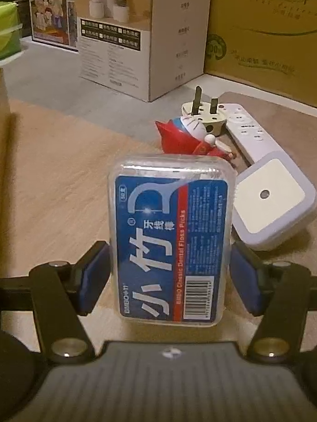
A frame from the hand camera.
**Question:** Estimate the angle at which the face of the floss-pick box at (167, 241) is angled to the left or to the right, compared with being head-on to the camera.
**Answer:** 8 degrees left

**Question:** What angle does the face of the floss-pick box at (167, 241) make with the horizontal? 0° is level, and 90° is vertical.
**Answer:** 61 degrees

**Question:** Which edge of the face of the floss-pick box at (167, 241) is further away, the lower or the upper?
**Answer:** lower

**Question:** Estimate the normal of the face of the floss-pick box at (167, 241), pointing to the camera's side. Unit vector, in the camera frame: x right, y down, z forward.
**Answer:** [-0.15, 0.27, -0.95]

